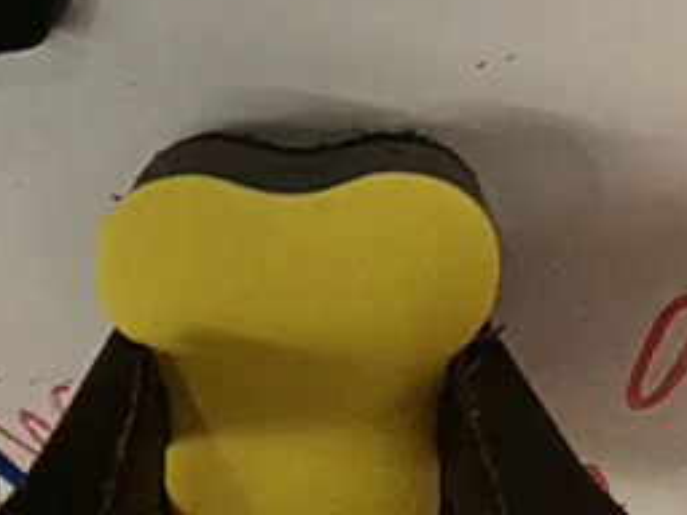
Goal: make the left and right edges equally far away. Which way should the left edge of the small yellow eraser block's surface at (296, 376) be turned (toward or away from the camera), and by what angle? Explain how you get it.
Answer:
Normal (right, down, forward): (0.00, 0.47, -0.88)
Result: Turn it 3 deg toward the camera
